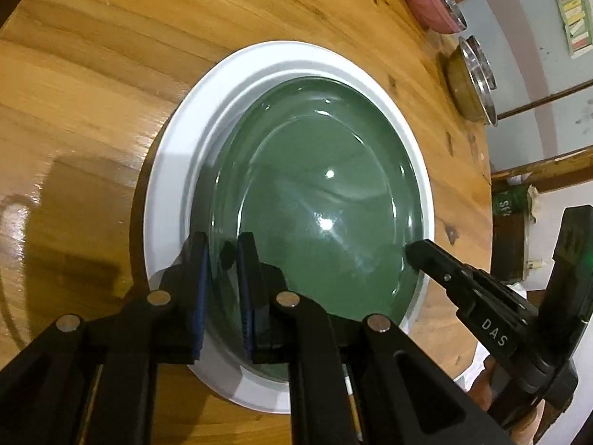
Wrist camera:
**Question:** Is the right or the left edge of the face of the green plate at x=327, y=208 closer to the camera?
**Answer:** the left edge

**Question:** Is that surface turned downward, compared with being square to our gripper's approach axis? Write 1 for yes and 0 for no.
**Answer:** 0

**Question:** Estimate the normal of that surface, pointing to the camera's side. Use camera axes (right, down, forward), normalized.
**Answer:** (0.59, 0.02, -0.80)

